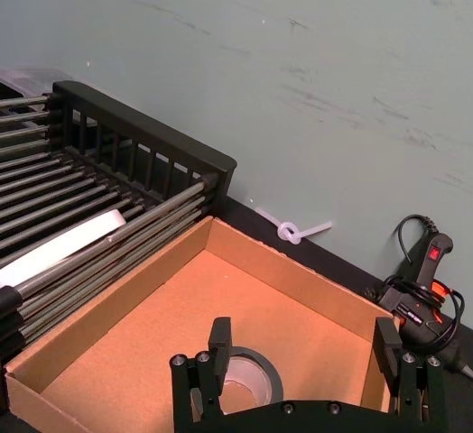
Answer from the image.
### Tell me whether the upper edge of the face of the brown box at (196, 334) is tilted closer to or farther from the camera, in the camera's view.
farther

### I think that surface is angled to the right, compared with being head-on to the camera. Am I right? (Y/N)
Y

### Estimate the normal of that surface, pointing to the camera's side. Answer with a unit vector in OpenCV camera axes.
x=0.24, y=-0.80, z=-0.55

